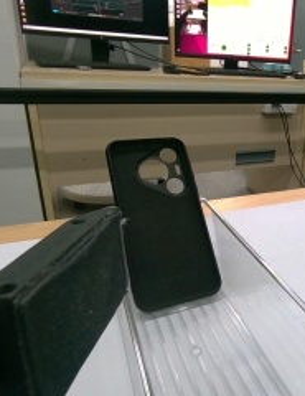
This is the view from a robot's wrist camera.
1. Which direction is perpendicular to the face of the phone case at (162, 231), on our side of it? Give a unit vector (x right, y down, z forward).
x=0.12, y=-0.40, z=-0.91
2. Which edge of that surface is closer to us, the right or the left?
left
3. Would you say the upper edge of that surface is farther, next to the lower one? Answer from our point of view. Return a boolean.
true
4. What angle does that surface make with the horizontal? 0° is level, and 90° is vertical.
45°
